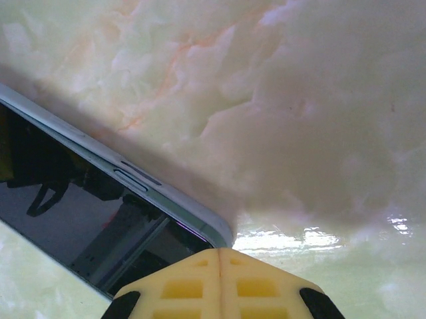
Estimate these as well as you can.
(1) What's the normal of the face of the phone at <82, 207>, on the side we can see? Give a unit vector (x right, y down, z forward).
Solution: [-0.26, 0.17, -0.95]
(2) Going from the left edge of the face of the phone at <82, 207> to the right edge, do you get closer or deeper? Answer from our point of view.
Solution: Closer.
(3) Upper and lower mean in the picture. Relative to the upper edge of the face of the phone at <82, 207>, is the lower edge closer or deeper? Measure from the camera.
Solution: Deeper.
